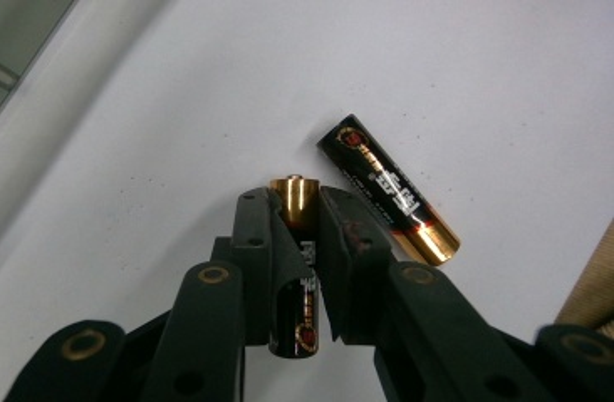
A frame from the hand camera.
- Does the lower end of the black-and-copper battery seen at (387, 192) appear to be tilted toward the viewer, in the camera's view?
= Nope
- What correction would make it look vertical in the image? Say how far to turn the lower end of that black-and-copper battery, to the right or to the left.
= Turn it left by 39 degrees
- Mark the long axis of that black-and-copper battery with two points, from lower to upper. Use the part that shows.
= (444, 261) and (334, 127)
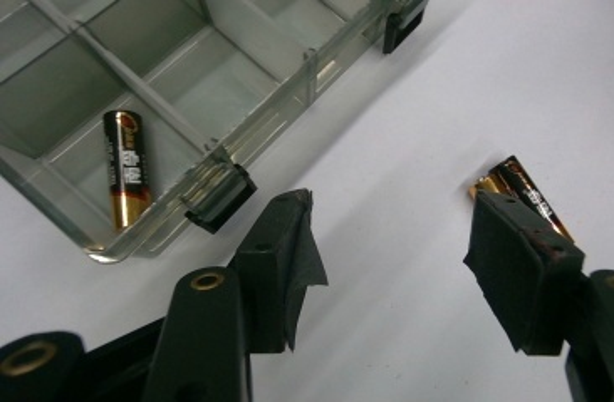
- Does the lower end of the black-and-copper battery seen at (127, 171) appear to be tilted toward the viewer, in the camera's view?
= Yep
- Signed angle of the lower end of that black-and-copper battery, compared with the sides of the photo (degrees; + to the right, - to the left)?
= 3
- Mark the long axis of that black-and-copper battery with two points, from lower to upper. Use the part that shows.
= (130, 229) and (124, 110)
